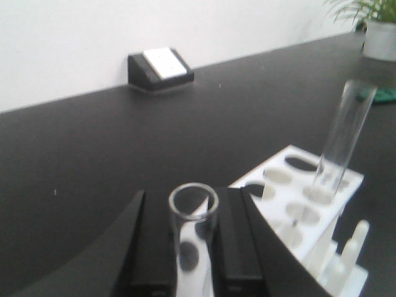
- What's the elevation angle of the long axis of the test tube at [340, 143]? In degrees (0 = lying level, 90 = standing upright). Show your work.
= Ends: upper [361, 81]; lower [319, 202]
Axis, lower to upper (right, down, forward): (0.08, -0.86, -0.51)
Up: (0.08, -0.86, -0.50)
Result: 89°.
